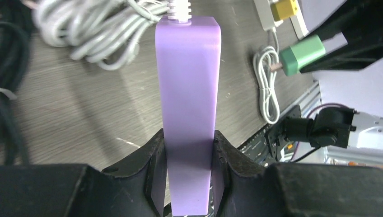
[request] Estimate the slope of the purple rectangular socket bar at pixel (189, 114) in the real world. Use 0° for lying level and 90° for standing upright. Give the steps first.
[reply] Ends: lower (190, 215); upper (188, 16)
Axis, upper to lower (right, down, forward): (0.00, 0.86, 0.52)
Up: (0.64, -0.01, -0.77)
Result: 24 deg
